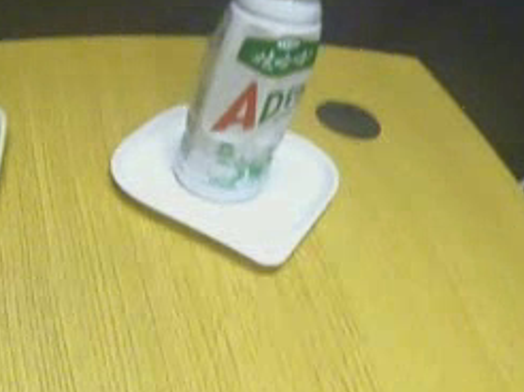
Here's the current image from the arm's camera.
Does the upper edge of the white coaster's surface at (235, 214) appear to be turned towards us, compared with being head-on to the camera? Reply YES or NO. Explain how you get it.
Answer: Normal (right, down, forward): x=0.26, y=-0.70, z=-0.66
Result: NO
